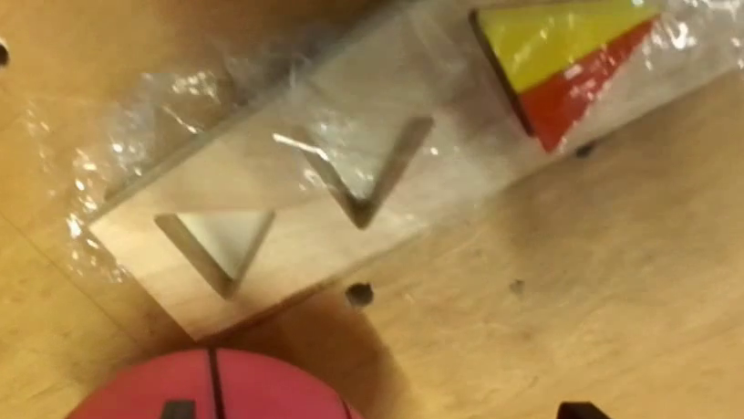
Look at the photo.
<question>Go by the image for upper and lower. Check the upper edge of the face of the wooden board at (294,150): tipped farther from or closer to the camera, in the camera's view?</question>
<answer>closer</answer>
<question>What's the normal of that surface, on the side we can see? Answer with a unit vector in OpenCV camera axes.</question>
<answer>x=0.01, y=0.47, z=-0.88</answer>
